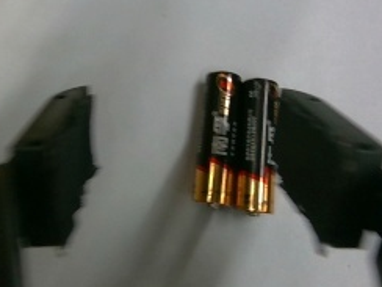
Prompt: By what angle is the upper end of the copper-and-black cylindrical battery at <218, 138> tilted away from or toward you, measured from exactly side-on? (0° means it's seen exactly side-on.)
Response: away from me by 8°

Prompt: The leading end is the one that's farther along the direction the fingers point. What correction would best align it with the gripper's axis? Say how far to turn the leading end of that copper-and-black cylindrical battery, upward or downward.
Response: turn it downward by 59°

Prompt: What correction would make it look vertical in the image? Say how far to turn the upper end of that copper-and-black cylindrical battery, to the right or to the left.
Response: turn it to the left by 4°

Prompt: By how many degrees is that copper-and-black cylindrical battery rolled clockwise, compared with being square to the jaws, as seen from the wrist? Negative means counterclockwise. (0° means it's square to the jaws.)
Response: 7

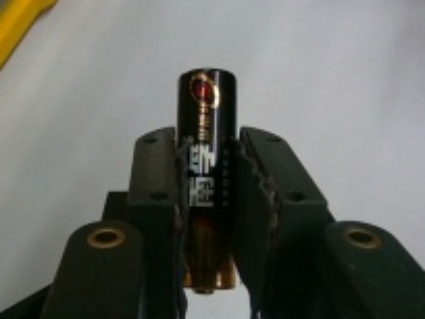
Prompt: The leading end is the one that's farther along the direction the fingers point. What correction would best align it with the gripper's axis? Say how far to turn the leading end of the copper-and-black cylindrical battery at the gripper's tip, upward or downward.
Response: turn it downward by 70°

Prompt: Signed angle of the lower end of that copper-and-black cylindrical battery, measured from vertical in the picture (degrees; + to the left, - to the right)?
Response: -1

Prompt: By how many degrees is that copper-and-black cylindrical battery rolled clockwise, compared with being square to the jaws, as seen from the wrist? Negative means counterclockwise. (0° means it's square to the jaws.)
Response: -1

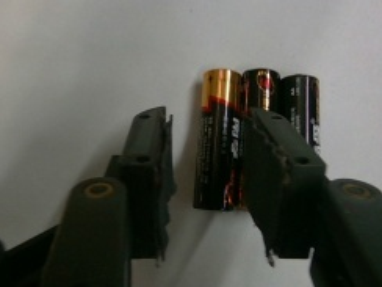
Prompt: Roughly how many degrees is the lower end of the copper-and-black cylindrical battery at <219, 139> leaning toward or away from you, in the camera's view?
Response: toward me by 4°

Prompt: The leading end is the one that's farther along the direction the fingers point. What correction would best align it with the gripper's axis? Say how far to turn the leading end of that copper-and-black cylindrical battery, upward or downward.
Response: turn it downward by 66°

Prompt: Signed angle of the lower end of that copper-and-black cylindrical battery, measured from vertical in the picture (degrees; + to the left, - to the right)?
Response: 4

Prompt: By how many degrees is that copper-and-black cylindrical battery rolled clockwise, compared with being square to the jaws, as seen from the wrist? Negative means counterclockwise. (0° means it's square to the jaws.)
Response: 5

